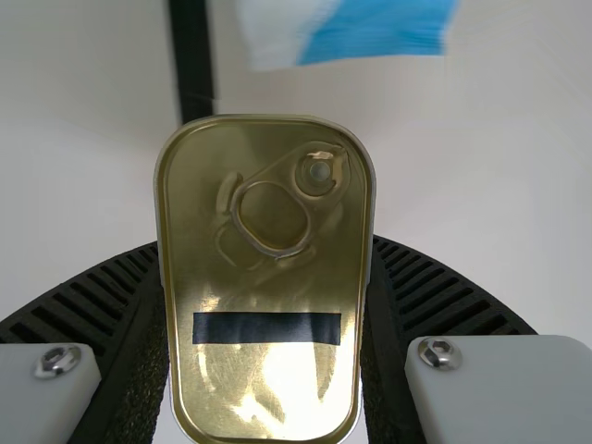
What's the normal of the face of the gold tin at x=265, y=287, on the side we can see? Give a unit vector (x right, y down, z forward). x=0.03, y=0.16, z=-0.99
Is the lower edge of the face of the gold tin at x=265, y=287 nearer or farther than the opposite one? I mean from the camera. Farther.
